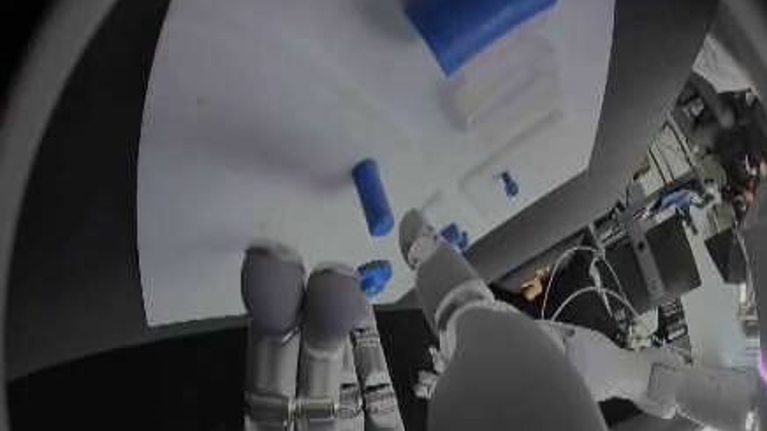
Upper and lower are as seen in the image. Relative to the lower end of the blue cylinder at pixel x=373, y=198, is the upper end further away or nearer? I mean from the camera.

Further away

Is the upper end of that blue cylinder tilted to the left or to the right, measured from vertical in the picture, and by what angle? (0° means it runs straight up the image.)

18° left

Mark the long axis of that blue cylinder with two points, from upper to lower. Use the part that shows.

x=361, y=162 and x=384, y=233

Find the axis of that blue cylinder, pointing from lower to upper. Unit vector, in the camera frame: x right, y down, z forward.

[-0.32, -0.78, 0.55]

